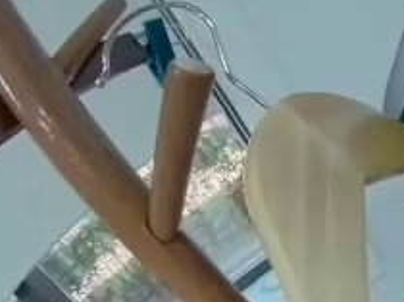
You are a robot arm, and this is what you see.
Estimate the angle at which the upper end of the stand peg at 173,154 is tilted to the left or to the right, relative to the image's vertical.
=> 10 deg right
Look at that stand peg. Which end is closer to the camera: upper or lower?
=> upper
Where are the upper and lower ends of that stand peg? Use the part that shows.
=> 193,61 and 161,243
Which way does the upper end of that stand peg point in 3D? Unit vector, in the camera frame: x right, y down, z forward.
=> [0.21, -0.82, -0.53]
